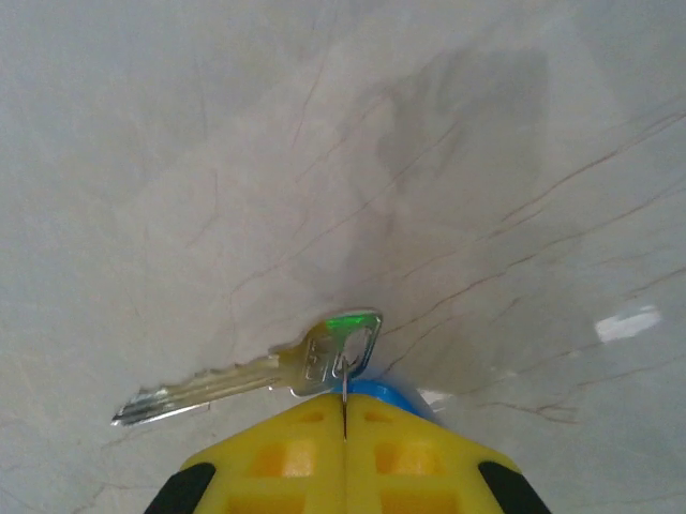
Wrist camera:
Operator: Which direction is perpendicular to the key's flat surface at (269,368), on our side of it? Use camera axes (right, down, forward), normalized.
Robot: (-0.24, 0.30, -0.92)
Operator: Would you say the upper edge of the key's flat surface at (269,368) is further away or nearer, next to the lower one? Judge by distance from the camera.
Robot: Nearer.
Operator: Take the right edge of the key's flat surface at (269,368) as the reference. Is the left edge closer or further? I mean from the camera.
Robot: Further.
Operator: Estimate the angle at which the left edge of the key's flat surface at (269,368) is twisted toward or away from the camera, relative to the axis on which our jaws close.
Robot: 14 degrees away from the camera.
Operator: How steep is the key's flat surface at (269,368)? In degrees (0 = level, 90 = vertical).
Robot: 0 degrees.
